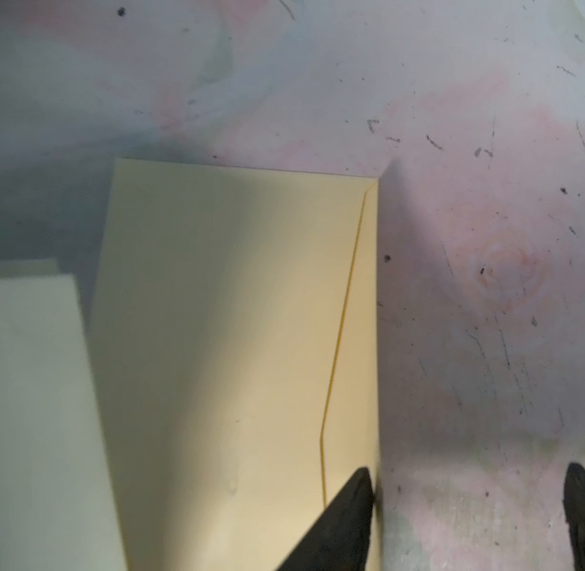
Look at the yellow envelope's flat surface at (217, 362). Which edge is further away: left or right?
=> the left edge
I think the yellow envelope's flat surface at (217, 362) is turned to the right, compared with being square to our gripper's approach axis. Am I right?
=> yes
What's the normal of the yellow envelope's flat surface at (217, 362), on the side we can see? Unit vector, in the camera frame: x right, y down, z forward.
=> (-0.34, -0.19, -0.92)
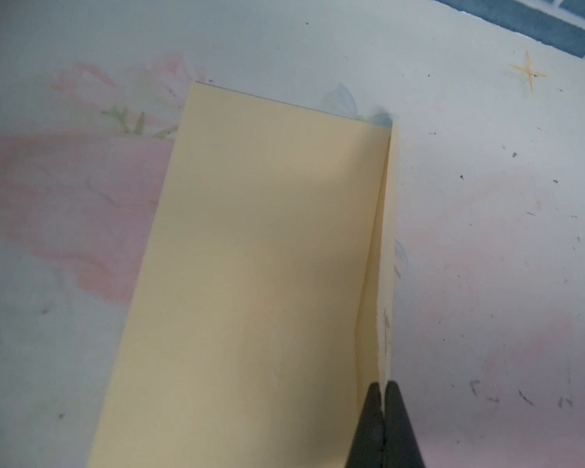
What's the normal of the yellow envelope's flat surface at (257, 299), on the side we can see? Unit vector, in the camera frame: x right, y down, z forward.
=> (-0.07, -0.29, -0.95)
